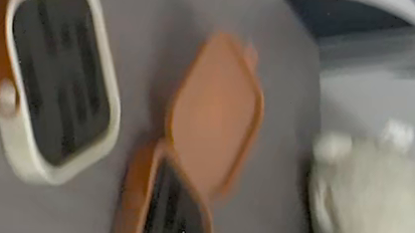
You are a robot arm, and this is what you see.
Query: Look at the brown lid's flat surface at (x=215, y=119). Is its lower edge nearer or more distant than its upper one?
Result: more distant
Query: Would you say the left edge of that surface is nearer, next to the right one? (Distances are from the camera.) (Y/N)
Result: Y
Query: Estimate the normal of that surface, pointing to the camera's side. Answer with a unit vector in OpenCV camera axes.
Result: (0.86, 0.18, -0.48)
